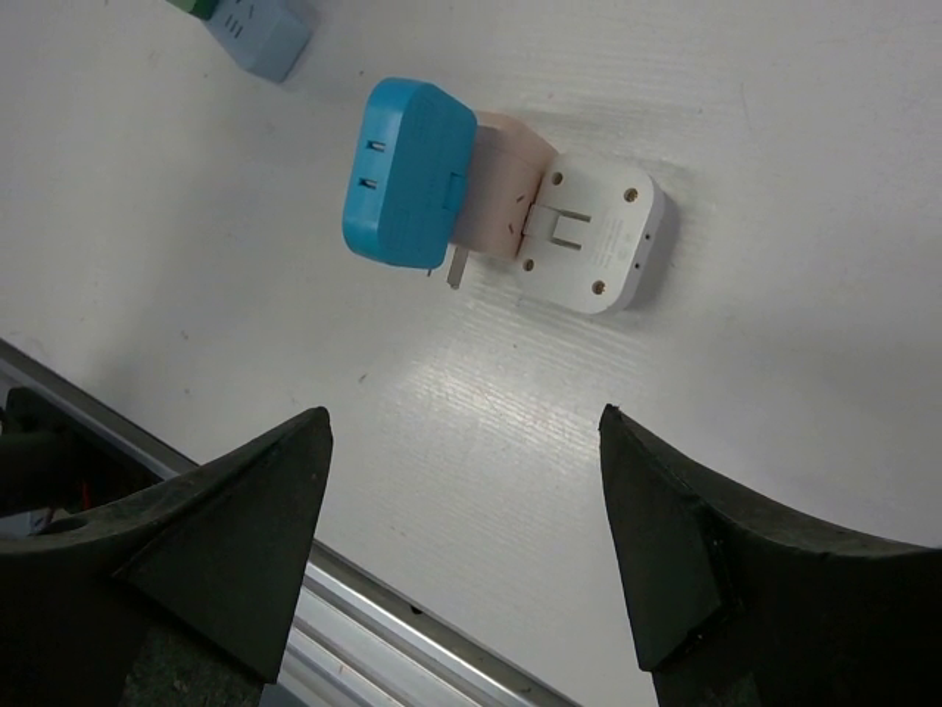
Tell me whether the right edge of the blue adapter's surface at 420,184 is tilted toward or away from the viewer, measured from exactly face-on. away from the viewer
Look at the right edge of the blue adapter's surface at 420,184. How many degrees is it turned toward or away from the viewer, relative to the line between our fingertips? 57 deg away from the viewer
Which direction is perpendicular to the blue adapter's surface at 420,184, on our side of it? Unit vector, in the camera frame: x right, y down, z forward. x=0.83, y=0.31, z=-0.47
